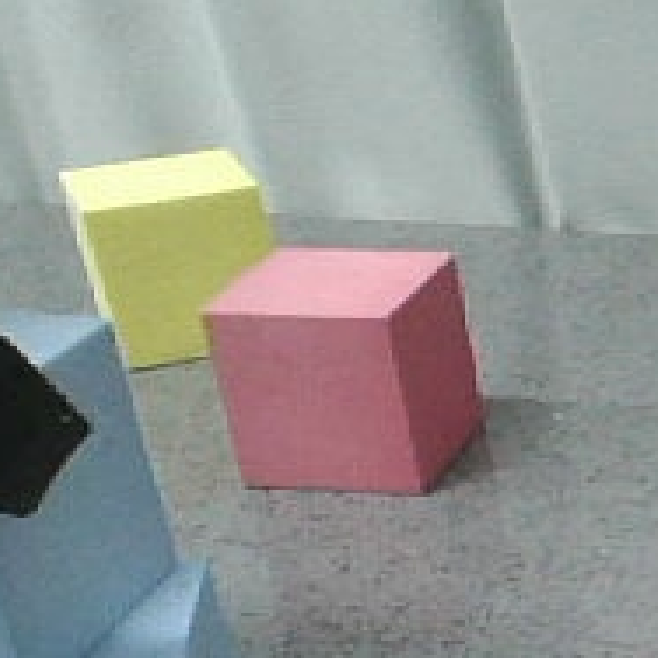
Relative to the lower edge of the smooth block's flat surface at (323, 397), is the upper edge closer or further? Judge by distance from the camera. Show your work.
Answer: Normal (right, down, forward): (-0.38, 0.38, -0.84)
Result: Closer.
